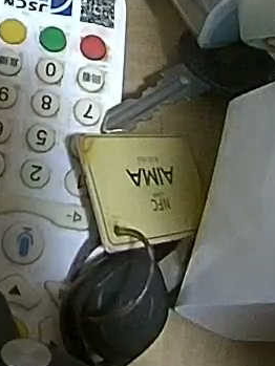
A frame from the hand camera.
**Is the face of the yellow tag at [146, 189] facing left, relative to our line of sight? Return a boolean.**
False

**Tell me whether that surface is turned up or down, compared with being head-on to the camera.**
Up.

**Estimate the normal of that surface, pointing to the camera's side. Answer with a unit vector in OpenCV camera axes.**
x=0.59, y=-0.30, z=-0.75

